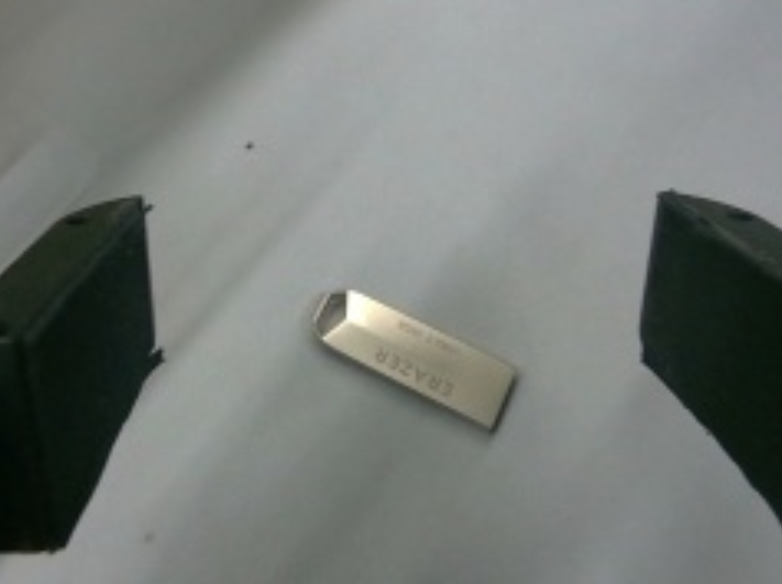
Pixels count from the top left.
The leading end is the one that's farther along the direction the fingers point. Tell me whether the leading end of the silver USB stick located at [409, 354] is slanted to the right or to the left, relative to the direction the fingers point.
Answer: To the left
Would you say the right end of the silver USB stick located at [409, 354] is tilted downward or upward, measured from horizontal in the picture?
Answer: Downward
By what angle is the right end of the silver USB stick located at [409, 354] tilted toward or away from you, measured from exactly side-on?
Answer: 7° toward me
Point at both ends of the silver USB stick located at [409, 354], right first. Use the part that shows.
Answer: [507, 401] and [316, 308]
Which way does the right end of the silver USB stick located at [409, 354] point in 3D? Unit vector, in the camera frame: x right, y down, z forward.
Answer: x=0.90, y=0.41, z=-0.17
